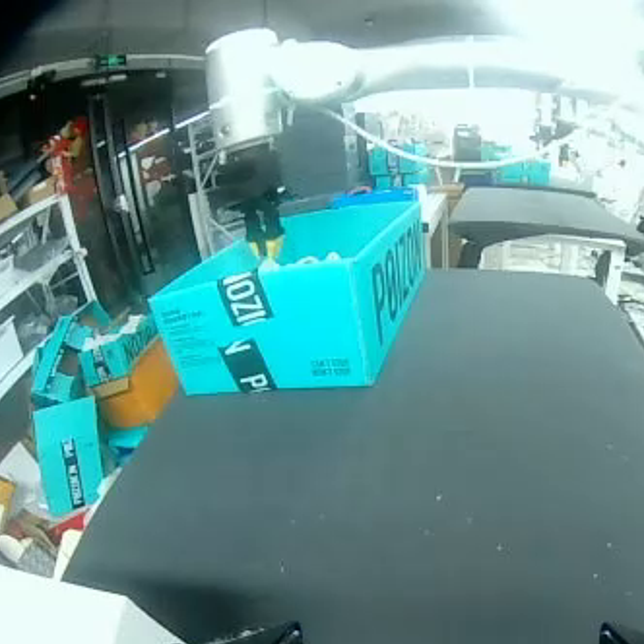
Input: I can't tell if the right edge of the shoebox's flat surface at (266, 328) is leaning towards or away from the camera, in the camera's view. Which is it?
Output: towards the camera
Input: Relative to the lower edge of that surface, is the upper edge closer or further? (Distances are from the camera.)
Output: closer
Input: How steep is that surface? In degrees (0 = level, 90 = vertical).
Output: 90 deg
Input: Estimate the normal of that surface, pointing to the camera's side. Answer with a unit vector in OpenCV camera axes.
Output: x=-0.31, y=0.44, z=-0.84
